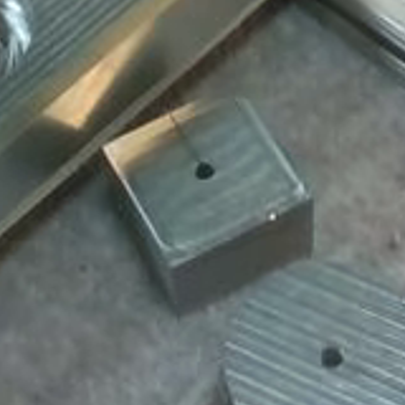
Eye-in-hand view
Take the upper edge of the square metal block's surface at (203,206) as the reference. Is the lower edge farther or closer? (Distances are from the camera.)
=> closer
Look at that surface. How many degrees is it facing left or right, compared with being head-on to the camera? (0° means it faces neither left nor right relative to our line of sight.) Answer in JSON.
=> {"direction": "left", "degrees": 7}
